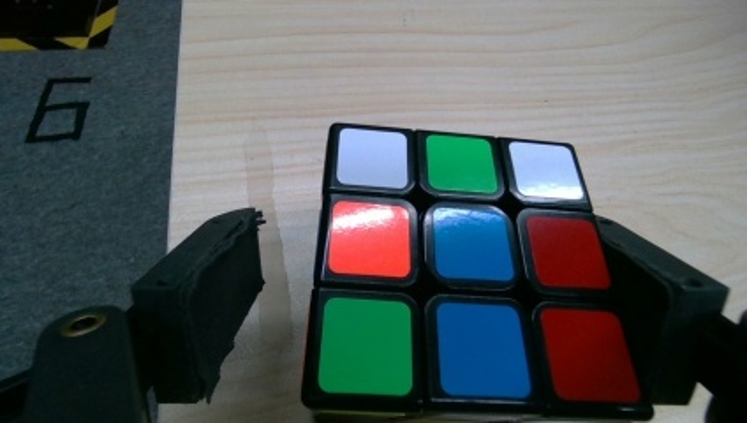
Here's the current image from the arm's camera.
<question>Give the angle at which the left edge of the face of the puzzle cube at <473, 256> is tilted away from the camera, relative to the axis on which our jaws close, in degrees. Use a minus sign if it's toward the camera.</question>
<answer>-5</answer>
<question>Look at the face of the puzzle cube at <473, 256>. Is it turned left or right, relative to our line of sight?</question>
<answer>Right</answer>
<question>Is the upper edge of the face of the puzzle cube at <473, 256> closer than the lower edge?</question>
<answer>No</answer>
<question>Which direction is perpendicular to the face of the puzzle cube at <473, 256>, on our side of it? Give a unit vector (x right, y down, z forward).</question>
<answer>[0.08, -0.47, -0.88]</answer>
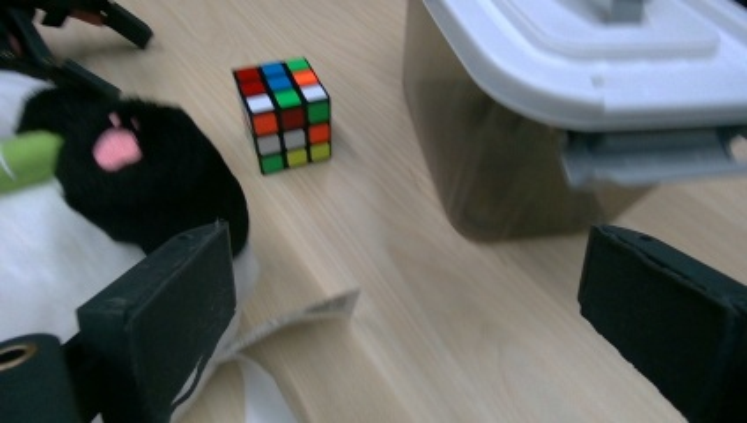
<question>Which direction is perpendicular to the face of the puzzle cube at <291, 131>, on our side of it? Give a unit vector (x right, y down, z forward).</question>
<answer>[0.40, 0.73, -0.56]</answer>
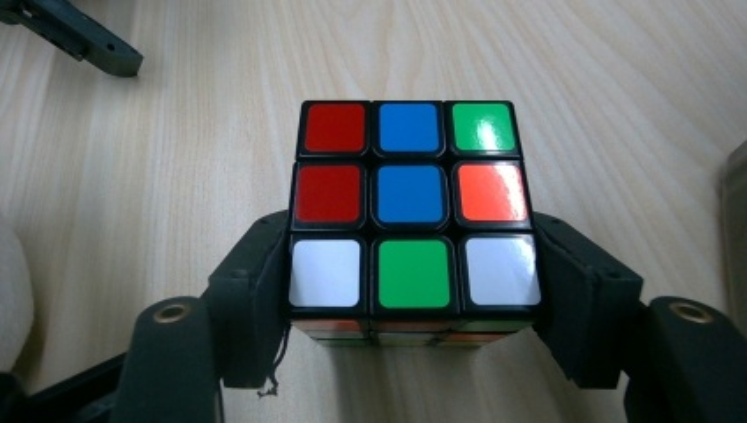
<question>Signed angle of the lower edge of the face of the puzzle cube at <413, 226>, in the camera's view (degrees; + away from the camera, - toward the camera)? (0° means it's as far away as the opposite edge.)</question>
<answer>-20</answer>
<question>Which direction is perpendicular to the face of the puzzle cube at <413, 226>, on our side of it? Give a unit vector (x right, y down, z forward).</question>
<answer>[-0.02, -0.38, -0.93]</answer>
